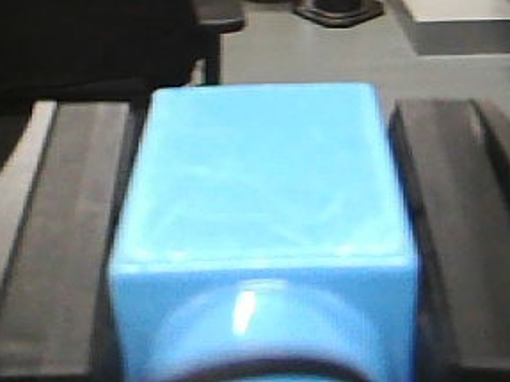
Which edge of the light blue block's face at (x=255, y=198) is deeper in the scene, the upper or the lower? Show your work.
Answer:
Normal (right, down, forward): [0.00, -0.79, -0.62]
Result: Upper
